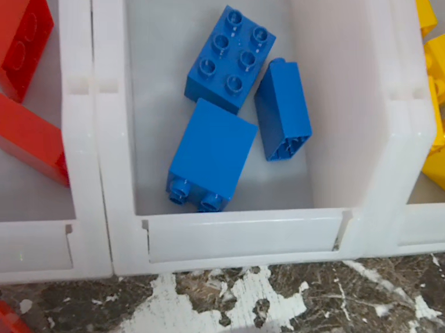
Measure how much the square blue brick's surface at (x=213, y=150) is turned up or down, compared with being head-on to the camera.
up by 22 degrees
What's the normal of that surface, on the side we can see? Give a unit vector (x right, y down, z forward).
x=0.17, y=-0.34, z=-0.92
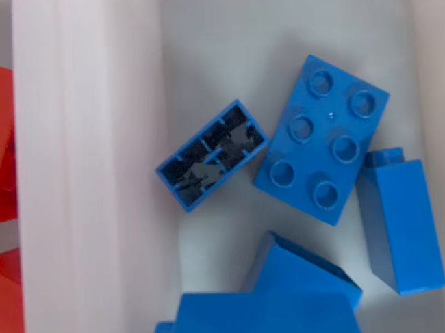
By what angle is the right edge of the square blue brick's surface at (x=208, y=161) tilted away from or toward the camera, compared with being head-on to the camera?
away by 3 degrees
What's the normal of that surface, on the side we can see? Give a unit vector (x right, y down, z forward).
x=0.08, y=0.02, z=-1.00
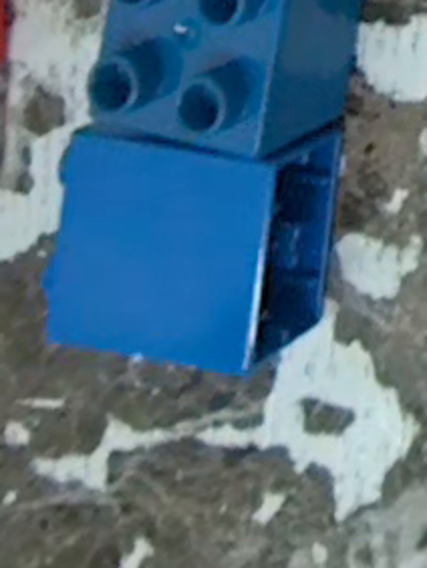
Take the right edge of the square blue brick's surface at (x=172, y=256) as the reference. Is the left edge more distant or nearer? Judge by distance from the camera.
more distant
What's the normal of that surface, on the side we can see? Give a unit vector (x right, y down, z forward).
x=-0.65, y=0.33, z=-0.68
